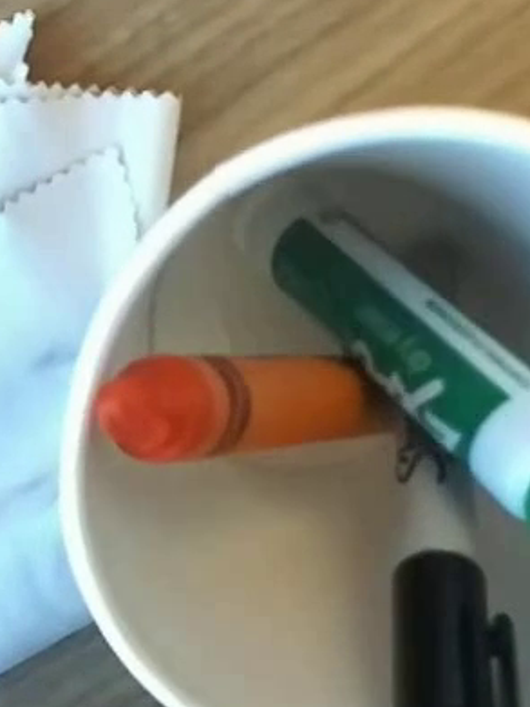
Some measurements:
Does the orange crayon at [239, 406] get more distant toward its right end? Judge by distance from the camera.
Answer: Yes
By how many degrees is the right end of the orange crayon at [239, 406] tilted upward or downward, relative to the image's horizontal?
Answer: 2° up
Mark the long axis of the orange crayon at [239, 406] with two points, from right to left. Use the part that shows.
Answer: [389, 400] and [94, 411]
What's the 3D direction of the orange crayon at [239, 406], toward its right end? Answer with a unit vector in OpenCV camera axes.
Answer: (0.52, 0.01, 0.86)
